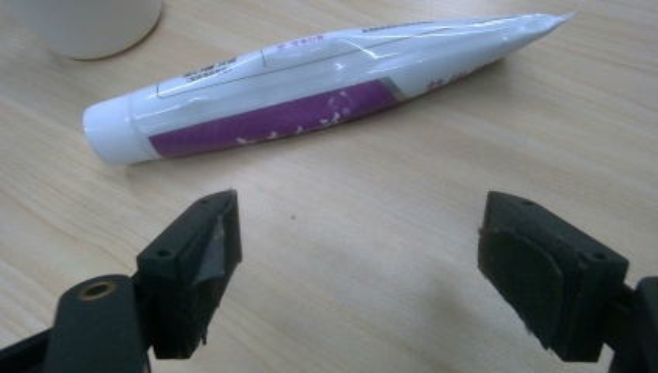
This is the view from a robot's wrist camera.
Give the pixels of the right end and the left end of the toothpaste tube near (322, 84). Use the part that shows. (572, 25) and (89, 140)
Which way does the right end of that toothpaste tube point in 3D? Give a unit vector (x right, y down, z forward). (0.97, -0.23, 0.00)
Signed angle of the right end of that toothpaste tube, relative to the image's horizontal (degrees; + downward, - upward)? -13
